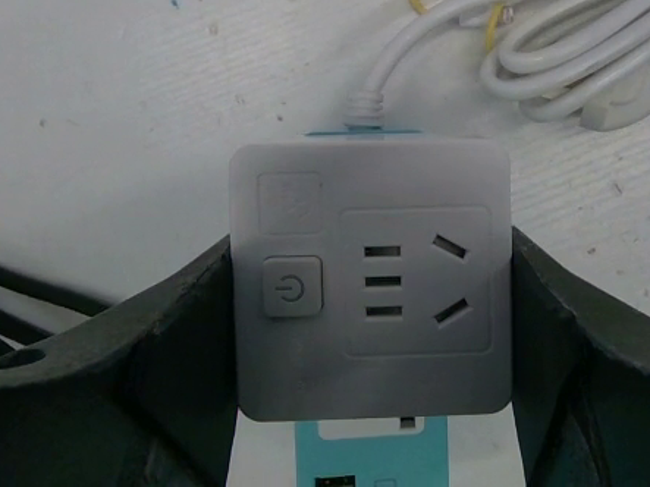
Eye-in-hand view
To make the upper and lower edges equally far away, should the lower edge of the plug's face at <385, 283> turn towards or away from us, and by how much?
Turn it 16° towards us
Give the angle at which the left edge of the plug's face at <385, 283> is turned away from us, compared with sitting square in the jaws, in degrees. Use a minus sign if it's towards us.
-2
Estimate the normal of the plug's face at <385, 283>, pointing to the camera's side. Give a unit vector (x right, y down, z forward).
x=-0.10, y=0.21, z=-0.97
